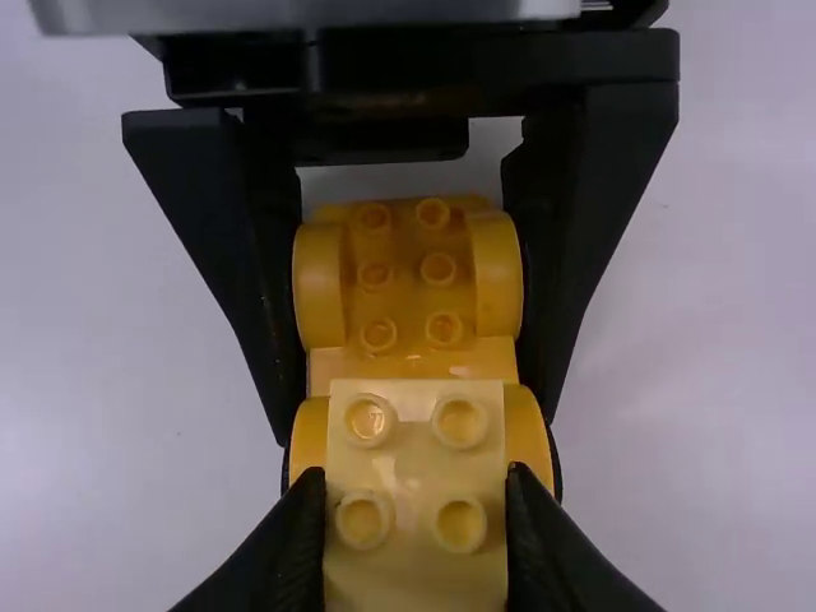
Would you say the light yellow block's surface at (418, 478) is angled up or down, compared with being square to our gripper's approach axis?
up
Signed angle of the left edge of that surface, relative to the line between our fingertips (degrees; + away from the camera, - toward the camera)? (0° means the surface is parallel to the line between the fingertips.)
2
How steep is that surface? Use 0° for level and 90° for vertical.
5°
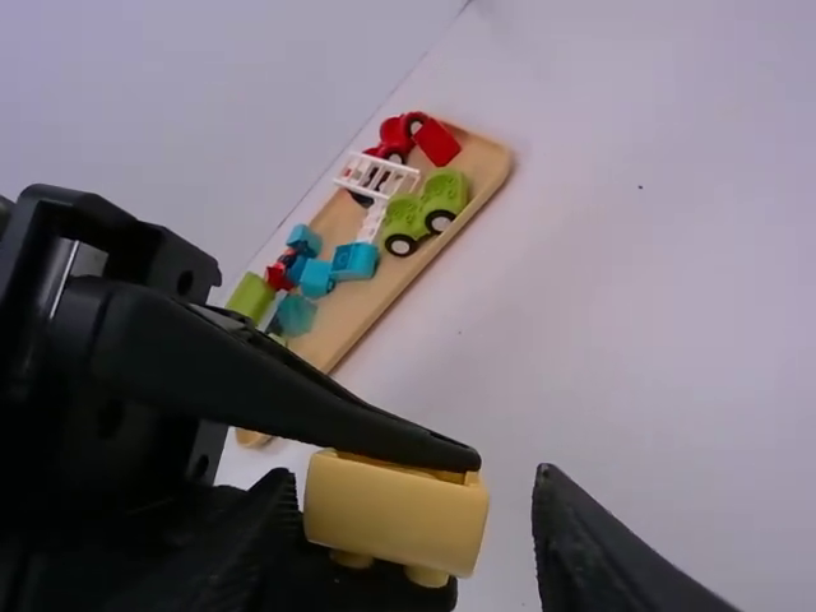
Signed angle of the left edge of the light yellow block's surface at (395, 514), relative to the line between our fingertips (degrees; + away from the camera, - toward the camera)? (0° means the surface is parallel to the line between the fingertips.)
6
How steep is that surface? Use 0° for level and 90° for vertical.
47°
